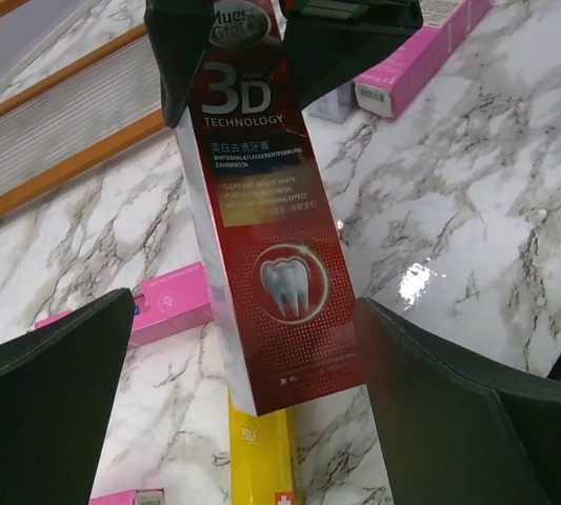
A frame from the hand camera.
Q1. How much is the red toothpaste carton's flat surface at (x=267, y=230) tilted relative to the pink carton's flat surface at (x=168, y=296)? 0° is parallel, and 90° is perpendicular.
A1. 31°

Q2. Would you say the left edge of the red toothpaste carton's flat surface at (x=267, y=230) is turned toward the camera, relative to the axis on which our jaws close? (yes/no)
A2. Yes

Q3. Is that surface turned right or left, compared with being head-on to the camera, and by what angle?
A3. 16° right

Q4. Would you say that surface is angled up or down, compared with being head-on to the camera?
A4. Up

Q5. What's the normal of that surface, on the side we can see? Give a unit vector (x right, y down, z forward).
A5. (0.29, -0.29, -0.91)

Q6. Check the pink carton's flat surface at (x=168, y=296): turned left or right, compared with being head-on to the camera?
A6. Left

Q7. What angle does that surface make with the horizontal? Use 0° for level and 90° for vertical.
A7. 2°

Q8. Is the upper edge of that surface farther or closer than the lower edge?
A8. Farther

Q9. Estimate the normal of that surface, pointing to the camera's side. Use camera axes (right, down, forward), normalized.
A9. (-0.23, -0.42, -0.88)

